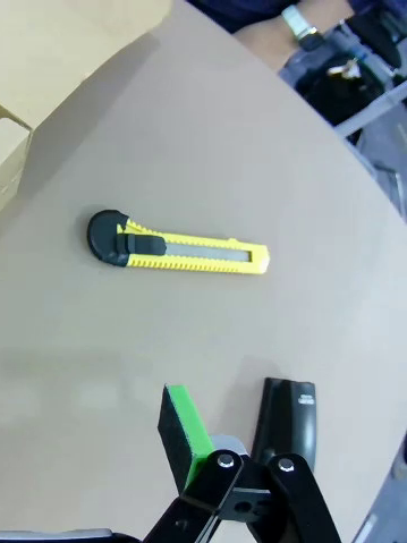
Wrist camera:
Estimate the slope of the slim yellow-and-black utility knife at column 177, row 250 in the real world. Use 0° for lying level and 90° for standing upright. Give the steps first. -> Ends: right column 268, row 264; left column 86, row 239
Axis, left to right (right, down, forward): [0.84, 0.10, 0.54]
Up: [0.51, -0.17, -0.84]
Result: 2 degrees
